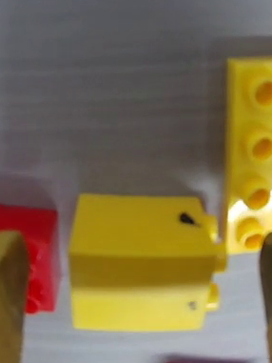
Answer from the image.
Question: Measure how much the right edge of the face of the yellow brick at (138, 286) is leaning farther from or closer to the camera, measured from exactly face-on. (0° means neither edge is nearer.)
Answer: 3° farther

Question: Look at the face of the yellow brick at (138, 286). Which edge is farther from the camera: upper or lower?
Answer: lower

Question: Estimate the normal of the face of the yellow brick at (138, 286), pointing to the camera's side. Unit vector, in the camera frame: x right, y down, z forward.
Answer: x=0.03, y=0.46, z=-0.89

